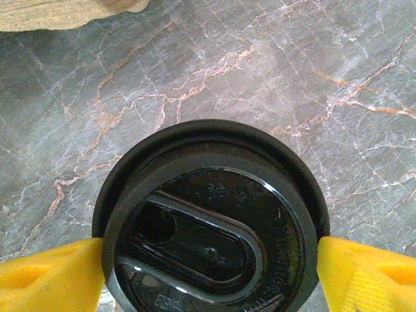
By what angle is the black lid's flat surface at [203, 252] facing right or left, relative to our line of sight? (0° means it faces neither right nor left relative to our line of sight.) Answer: Right by 1°.
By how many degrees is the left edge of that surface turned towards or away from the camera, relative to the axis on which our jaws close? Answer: Towards the camera by 2°.
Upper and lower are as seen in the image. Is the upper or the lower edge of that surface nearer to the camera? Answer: The upper edge.
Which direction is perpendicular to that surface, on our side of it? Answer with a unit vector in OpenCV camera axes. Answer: (0.02, 0.15, -0.99)
